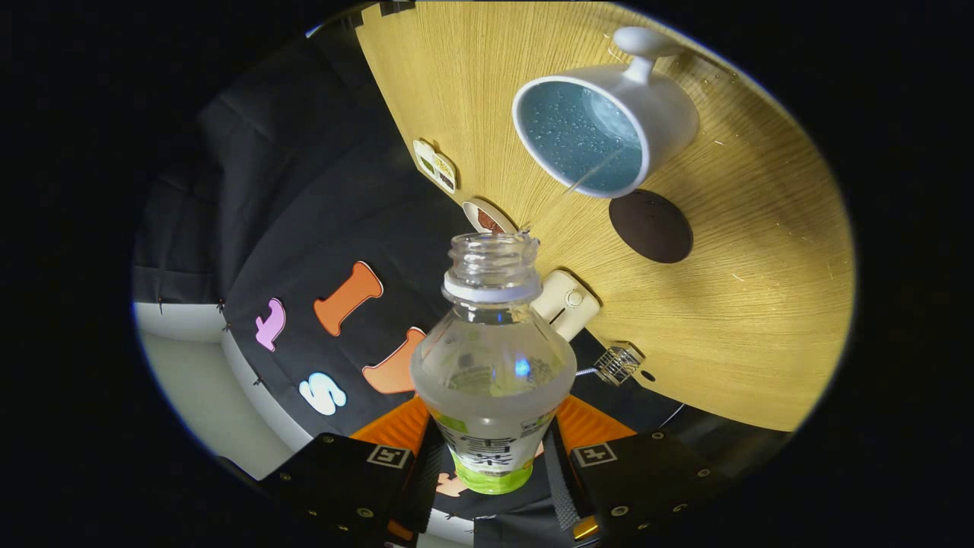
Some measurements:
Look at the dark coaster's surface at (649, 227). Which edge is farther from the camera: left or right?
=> left
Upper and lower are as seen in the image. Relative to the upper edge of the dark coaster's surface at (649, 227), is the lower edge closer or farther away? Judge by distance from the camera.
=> farther away
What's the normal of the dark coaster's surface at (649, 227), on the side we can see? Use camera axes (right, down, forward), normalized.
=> x=-0.73, y=0.66, z=-0.20
